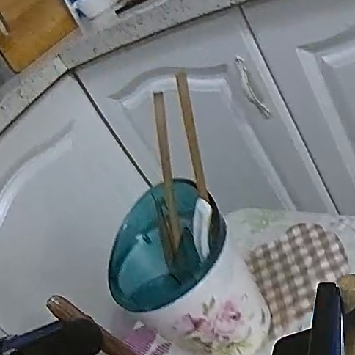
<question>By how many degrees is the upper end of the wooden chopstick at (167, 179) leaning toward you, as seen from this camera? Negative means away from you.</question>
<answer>7</answer>
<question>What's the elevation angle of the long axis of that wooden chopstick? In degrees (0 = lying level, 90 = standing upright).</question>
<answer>57 degrees</answer>
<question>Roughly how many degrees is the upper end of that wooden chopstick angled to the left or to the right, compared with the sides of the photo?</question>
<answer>7 degrees to the left</answer>
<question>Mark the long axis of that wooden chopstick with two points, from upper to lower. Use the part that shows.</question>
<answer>(158, 91) and (180, 266)</answer>
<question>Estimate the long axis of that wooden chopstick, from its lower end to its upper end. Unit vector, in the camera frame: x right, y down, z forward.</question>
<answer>x=-0.12, y=-0.99, z=-0.11</answer>
